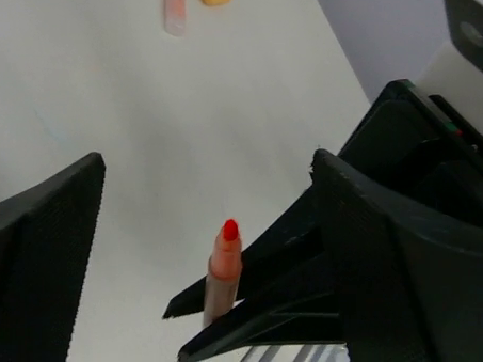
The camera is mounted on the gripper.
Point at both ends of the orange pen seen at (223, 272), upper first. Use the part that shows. (235, 220) and (211, 329)
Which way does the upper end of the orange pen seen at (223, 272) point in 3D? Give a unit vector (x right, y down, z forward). x=0.15, y=-0.67, z=-0.73
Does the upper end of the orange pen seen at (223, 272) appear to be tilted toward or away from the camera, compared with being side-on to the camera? toward
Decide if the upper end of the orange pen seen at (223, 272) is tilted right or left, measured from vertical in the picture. right
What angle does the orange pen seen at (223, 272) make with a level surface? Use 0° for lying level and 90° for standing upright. 49 degrees
